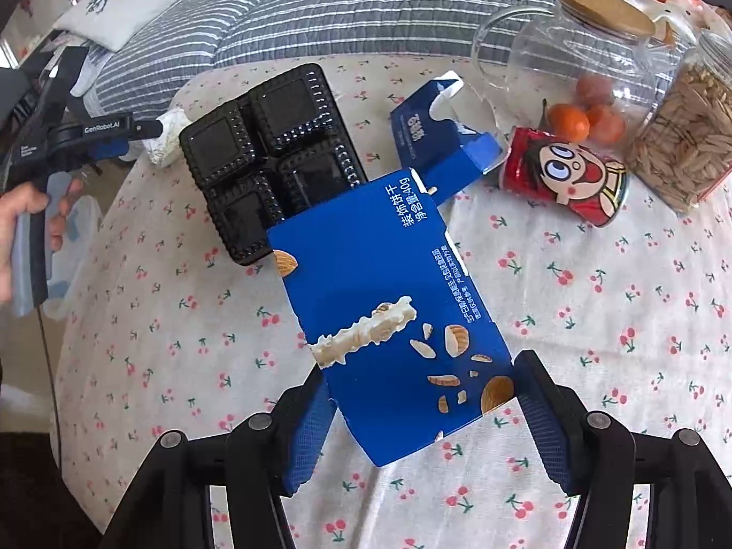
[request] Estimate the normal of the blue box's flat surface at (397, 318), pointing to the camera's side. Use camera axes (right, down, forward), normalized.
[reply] [-0.12, -0.22, -0.97]
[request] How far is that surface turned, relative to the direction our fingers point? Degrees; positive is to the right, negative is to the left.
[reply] 4
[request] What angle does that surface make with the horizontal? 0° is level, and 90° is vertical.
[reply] 11°
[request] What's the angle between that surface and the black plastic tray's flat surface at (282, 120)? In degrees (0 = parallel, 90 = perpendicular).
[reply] 33°
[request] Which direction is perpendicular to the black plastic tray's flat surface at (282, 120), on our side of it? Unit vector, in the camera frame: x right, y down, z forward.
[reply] [0.13, 0.29, -0.95]
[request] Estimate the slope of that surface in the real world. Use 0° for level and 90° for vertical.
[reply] 44°
